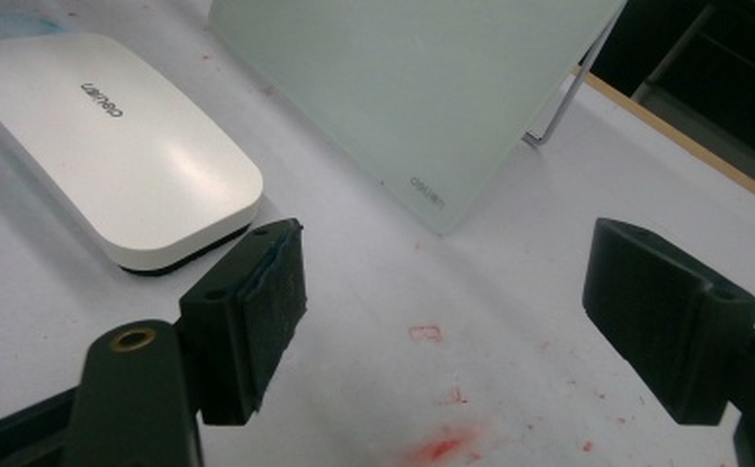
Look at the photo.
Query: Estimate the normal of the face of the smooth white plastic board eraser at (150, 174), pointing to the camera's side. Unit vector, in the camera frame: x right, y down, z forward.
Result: [0.36, -0.54, -0.76]
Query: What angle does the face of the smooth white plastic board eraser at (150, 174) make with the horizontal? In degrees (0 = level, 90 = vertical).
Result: 9°.
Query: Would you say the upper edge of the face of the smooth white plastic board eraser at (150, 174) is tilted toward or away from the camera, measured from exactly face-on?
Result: Away from the camera.
